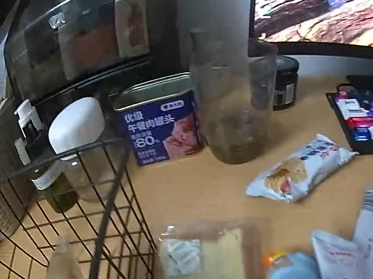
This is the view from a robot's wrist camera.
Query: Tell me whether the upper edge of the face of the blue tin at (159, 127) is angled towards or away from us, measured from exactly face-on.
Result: Towards
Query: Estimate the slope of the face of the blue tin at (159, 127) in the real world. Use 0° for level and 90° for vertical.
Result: 89 deg
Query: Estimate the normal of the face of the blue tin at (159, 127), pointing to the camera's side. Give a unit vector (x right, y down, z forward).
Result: x=-0.04, y=0.61, z=-0.79
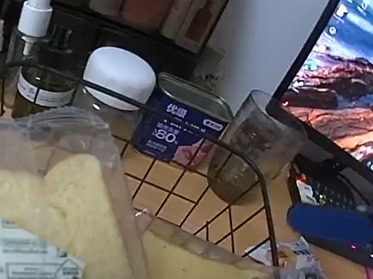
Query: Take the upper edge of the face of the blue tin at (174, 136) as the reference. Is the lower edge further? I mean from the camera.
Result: Yes
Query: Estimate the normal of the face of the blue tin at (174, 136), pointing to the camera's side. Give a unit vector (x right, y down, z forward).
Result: x=0.11, y=0.60, z=-0.79
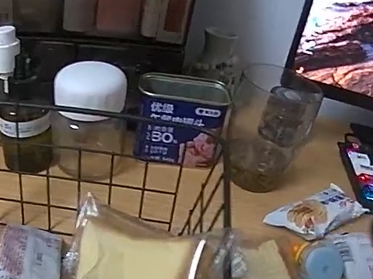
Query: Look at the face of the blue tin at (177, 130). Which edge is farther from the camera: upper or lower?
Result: Lower
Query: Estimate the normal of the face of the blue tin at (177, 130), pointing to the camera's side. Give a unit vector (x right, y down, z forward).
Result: x=0.03, y=0.57, z=-0.82
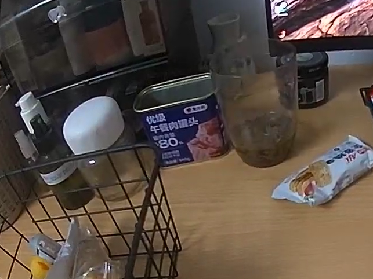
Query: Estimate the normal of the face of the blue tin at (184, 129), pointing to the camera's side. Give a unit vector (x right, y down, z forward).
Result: x=-0.07, y=0.63, z=-0.78
